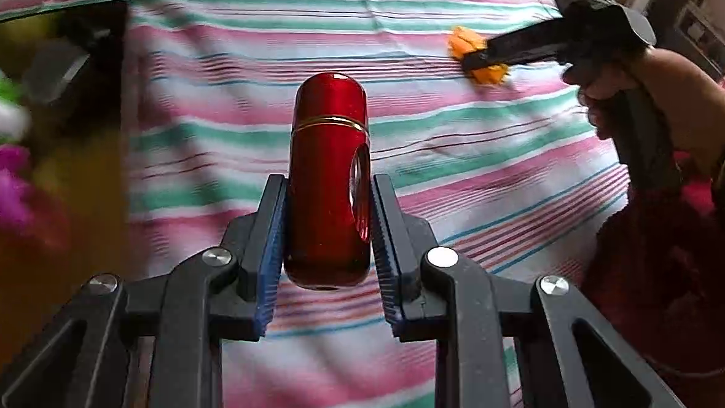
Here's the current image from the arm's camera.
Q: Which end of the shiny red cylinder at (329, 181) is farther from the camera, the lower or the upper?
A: The upper end
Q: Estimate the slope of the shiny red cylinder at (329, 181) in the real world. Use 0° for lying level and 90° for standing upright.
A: 13 degrees
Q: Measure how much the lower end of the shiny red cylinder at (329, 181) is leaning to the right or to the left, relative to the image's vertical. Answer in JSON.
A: {"direction": "none", "degrees": 0}
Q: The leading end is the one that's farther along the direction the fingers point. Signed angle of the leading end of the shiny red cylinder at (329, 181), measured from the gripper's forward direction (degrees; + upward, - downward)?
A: 38
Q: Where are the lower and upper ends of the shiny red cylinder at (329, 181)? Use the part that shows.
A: (329, 289) and (329, 72)
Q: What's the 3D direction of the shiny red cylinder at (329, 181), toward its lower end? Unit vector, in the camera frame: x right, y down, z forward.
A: (0.04, 0.95, -0.32)
